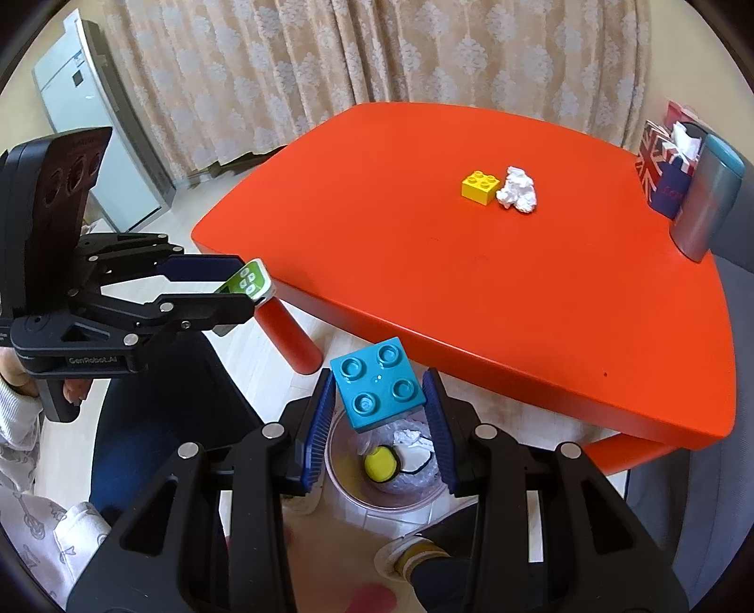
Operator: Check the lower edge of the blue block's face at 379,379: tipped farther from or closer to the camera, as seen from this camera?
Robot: Closer to the camera.
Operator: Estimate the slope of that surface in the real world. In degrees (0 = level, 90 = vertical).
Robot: 6°.
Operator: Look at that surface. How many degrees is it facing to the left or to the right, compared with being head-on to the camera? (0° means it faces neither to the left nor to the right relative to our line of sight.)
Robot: 4° to the left.
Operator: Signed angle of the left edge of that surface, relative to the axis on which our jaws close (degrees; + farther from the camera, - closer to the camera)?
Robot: 5
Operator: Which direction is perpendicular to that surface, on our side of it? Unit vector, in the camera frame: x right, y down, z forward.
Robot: x=-0.08, y=-0.52, z=-0.85
